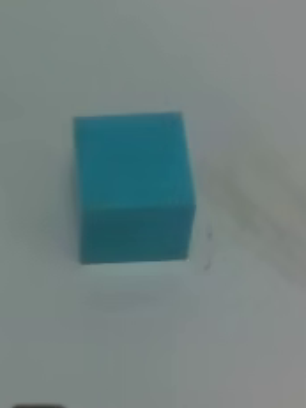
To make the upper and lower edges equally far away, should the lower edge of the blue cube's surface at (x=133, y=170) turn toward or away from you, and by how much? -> turn it away from me by 36°
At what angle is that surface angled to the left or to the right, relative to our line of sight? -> right by 2°
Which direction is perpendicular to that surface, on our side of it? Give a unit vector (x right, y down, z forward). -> x=0.05, y=-0.56, z=-0.83
